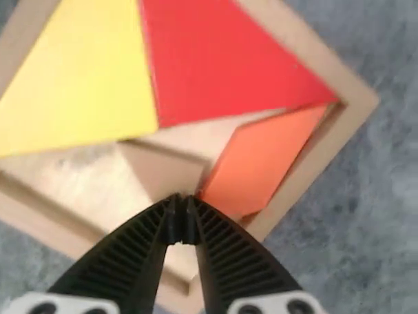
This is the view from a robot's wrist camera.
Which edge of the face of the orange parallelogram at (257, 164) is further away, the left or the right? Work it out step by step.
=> Normal (right, down, forward): (0.13, 0.32, -0.94)
Result: Right
